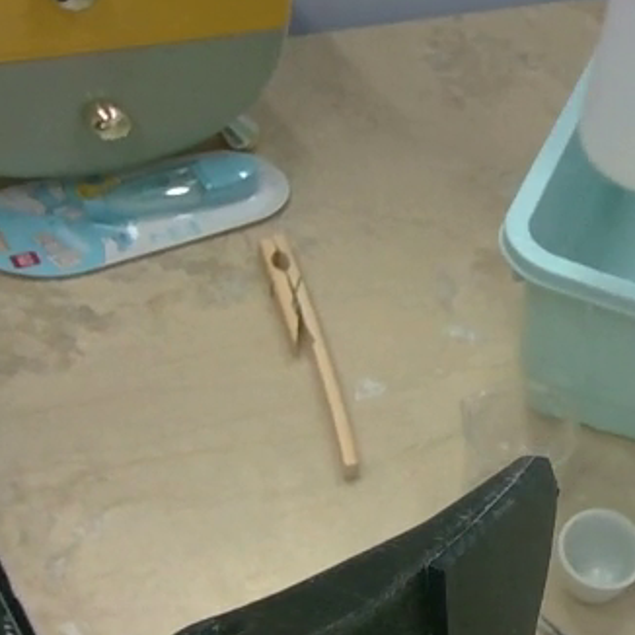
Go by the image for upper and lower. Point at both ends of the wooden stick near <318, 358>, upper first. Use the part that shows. <271, 236> and <364, 475>
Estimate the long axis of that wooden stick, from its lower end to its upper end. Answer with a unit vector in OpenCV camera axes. [-0.25, -0.72, 0.64]
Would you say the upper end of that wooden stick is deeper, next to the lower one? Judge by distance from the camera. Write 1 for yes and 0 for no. 1
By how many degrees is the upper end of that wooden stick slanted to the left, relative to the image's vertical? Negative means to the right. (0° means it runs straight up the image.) 21
